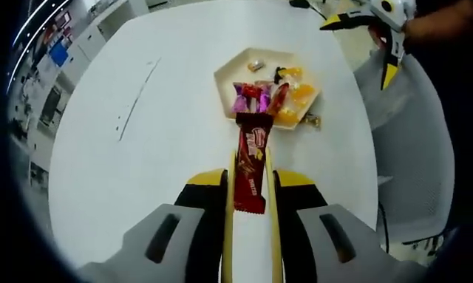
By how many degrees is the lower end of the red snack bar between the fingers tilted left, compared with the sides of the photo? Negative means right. 5
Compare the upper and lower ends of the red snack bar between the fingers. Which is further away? upper
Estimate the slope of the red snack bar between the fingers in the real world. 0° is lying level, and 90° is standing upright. 1°
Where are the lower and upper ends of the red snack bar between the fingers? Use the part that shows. (245,212) and (254,112)
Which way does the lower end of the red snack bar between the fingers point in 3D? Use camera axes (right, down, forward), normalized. [-0.11, 0.95, -0.29]
